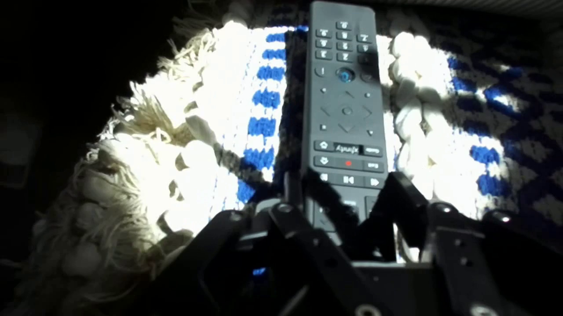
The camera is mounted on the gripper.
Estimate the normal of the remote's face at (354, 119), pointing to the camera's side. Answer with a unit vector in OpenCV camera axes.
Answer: x=0.09, y=-0.46, z=-0.88
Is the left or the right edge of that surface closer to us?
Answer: left
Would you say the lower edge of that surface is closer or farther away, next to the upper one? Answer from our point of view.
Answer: closer
